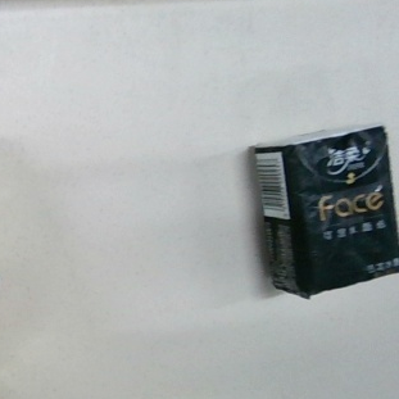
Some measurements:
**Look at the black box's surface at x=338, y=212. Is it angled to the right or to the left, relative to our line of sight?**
right

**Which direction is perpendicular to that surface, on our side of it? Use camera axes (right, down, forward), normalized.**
x=0.49, y=0.04, z=-0.87

